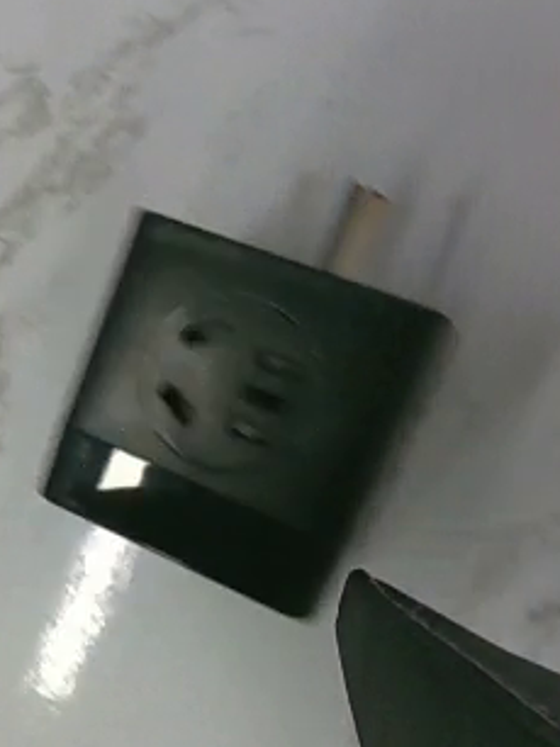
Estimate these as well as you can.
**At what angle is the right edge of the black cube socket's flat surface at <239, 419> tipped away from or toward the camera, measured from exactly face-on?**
14 deg toward the camera

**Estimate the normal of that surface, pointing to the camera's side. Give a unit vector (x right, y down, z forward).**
[-0.21, -0.03, -0.98]

